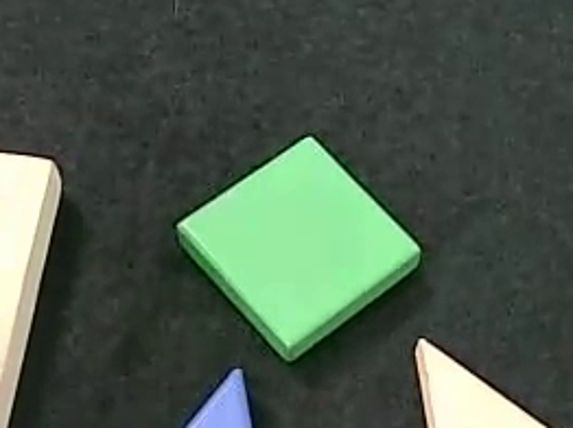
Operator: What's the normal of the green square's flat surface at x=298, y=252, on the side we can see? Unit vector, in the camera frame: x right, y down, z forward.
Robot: [-0.01, -0.53, -0.85]
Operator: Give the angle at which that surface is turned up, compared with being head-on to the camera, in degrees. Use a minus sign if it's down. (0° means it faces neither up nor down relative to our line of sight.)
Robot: 30
